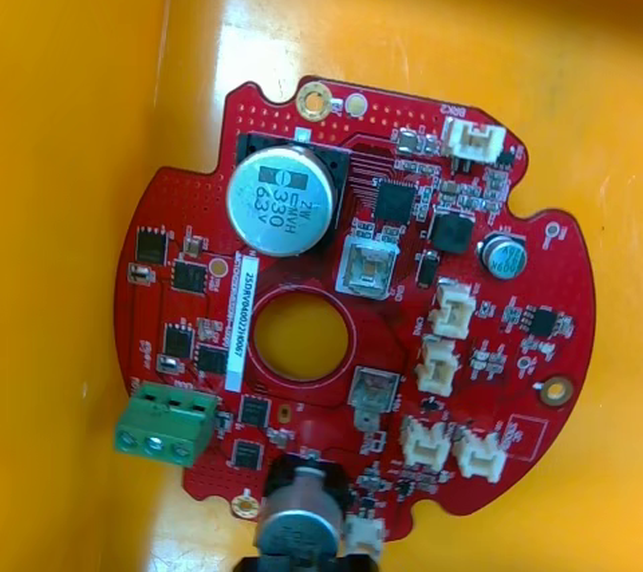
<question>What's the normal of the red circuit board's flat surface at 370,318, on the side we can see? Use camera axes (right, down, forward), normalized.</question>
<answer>(0.04, 0.14, -0.99)</answer>
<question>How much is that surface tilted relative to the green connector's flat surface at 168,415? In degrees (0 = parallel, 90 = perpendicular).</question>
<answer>66 degrees</answer>
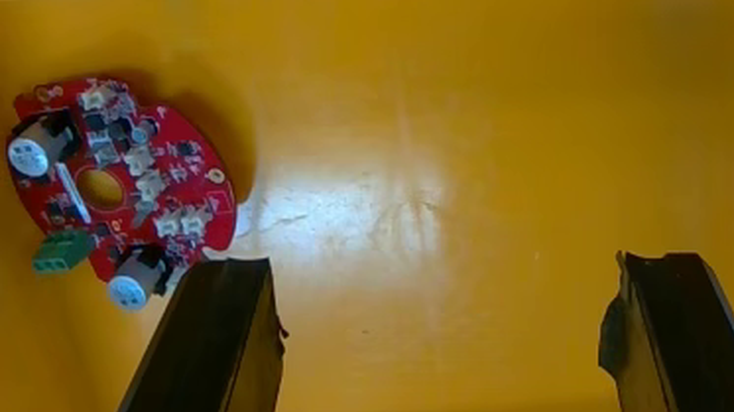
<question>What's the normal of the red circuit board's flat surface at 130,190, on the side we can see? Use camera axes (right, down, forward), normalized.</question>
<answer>(-0.26, 0.62, -0.74)</answer>
